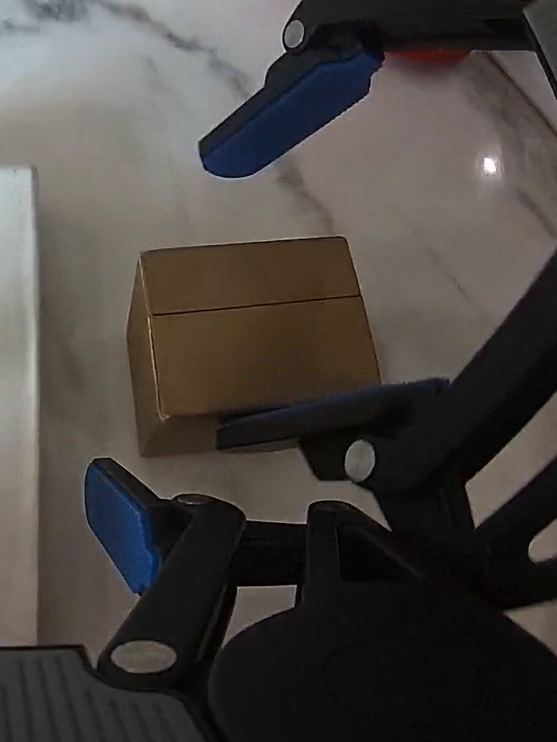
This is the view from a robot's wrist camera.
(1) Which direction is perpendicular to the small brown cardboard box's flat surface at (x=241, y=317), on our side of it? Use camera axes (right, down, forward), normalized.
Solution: [0.25, -0.27, -0.93]
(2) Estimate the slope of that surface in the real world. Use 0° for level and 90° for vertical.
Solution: 2°
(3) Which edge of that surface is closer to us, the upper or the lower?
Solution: the lower edge
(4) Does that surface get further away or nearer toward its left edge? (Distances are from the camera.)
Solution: nearer
